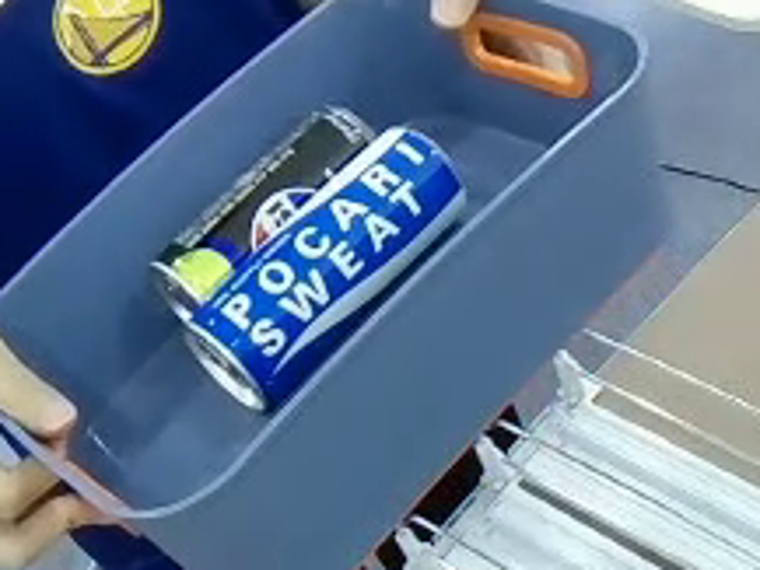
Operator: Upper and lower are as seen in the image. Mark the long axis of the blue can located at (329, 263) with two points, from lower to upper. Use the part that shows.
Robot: (219, 377) and (443, 152)
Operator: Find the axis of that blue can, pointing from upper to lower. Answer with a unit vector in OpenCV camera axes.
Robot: (-0.68, 0.69, -0.25)
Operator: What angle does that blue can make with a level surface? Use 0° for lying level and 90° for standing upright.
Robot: 3°
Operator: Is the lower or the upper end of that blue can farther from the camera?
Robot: The upper end
